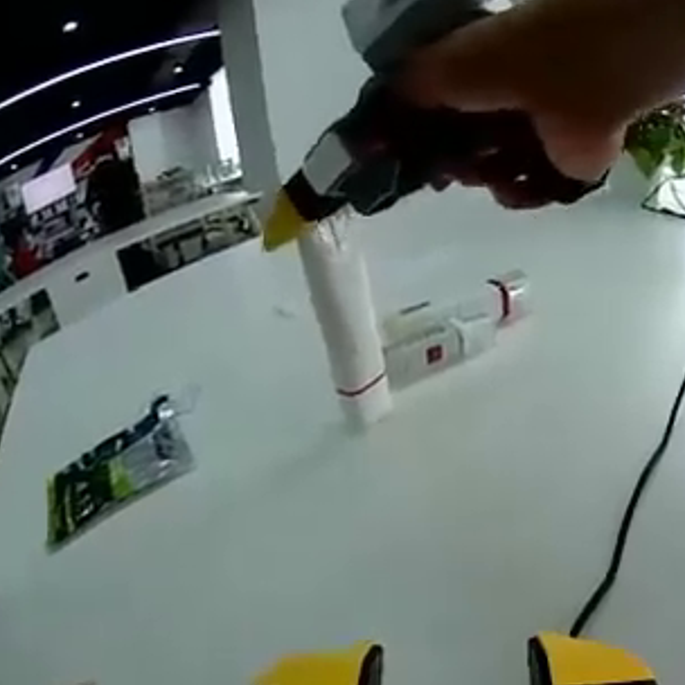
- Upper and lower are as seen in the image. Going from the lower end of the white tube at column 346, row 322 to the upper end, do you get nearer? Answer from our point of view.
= Yes
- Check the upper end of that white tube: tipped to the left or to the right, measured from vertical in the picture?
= Left
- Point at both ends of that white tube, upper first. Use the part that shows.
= column 319, row 221 and column 375, row 423
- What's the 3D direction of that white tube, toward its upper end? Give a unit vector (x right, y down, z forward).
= [-0.26, -0.87, -0.41]
